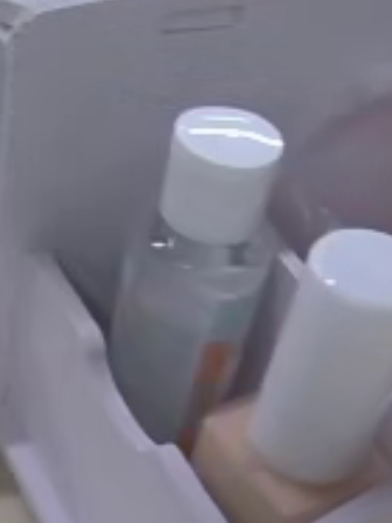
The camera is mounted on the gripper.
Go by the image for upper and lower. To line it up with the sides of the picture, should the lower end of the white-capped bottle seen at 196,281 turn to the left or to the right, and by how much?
Turn it 16 degrees right
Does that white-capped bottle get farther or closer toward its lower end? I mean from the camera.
Farther
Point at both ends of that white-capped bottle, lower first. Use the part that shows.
150,439 and 246,112
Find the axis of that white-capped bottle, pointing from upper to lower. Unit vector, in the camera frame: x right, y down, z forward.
[-0.25, 0.86, 0.44]
